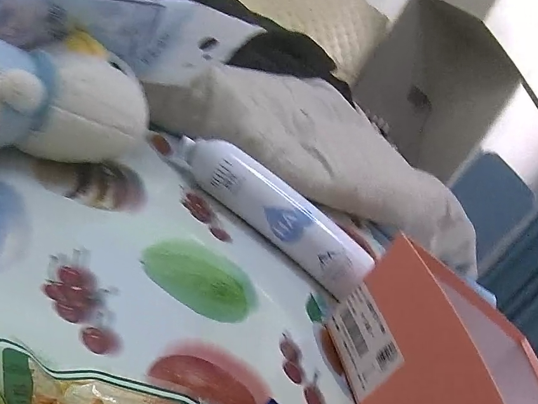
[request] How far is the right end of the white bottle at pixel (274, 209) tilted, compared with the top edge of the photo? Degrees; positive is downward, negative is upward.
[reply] 38
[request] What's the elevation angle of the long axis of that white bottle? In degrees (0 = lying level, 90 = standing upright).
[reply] 1 deg
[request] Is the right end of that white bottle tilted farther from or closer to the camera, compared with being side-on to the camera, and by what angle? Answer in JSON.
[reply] {"direction": "closer", "degrees": 1}
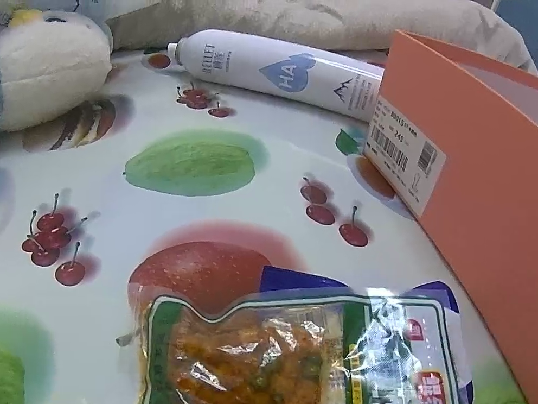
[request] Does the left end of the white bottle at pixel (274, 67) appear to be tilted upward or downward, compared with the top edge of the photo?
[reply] up
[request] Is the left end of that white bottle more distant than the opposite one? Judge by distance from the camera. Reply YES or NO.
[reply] YES
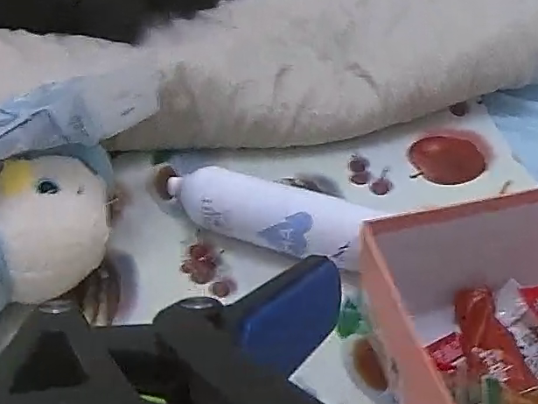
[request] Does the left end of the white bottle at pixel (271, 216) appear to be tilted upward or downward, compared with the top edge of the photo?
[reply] up
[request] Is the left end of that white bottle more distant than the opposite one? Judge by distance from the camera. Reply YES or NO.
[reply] YES
